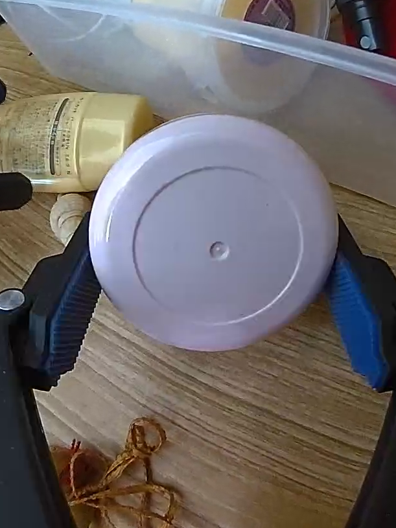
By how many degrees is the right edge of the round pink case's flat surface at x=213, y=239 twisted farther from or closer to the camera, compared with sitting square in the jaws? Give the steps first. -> Normal (right, down, forward): x=0.07, y=0.32, z=-0.95
Line between the fingertips: x=1.00, y=0.01, z=-0.03
Result: Farther by 5 deg
